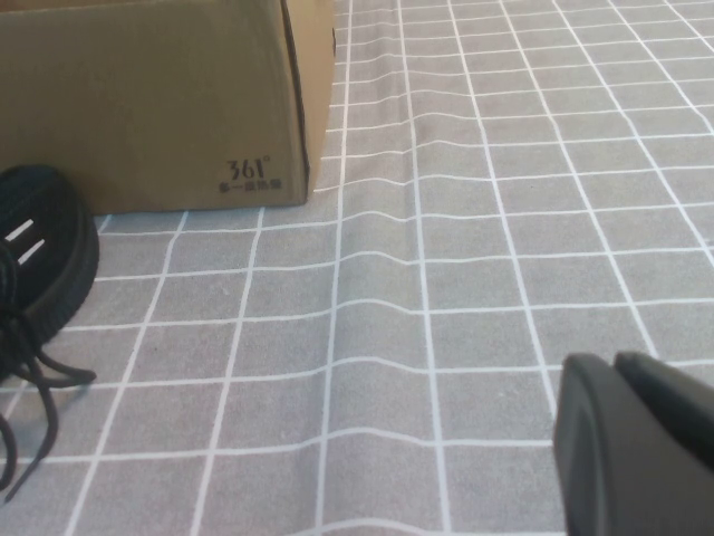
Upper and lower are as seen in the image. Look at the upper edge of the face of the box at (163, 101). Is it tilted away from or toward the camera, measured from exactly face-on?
toward

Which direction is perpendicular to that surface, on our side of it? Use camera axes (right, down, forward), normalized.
[0.04, 0.67, -0.74]

